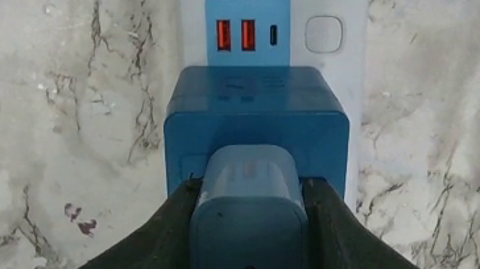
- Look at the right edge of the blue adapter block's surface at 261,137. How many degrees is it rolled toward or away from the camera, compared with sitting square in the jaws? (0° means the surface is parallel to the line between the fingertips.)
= Away by 5 degrees.
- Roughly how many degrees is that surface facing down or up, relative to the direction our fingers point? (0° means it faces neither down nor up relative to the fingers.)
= Up by 31 degrees.
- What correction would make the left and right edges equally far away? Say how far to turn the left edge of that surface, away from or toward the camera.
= Turn it away from the camera by 3 degrees.
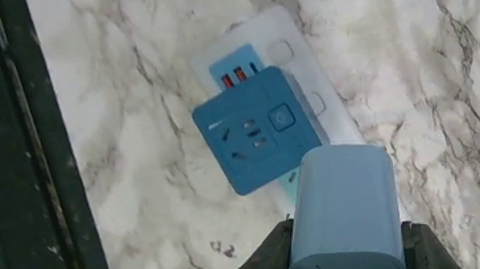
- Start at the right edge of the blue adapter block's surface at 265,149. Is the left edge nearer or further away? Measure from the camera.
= Further away.
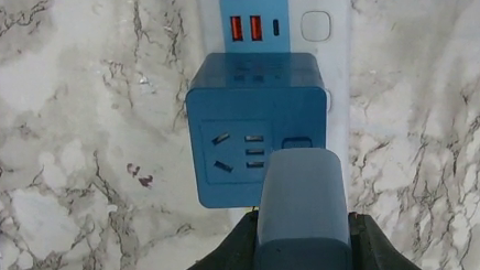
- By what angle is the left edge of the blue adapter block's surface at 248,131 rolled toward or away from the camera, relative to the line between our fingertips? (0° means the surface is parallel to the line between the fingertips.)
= Toward by 7 degrees.
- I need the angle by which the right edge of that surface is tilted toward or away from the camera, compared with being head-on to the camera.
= Toward by 4 degrees.
